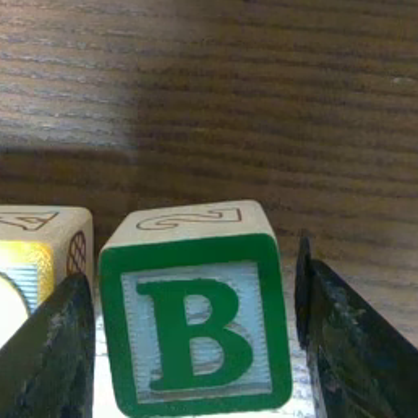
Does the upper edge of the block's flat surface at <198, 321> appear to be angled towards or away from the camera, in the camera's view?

towards

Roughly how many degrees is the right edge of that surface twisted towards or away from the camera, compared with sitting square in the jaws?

0 degrees

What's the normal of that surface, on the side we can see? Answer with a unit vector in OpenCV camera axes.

x=0.03, y=0.17, z=-0.98

